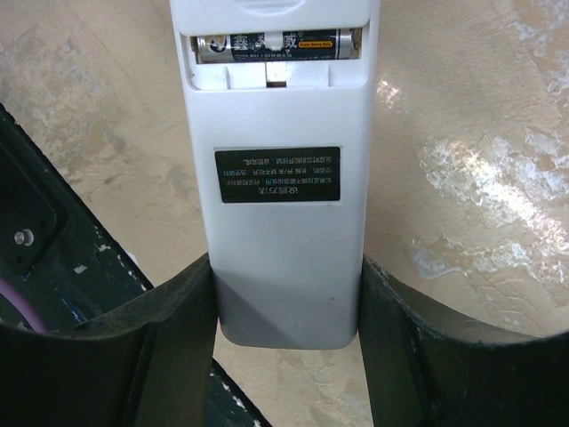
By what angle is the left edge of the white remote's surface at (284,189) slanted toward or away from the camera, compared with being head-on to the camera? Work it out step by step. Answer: Normal (right, down, forward): [-0.08, 0.40, -0.91]
Result: 5° away
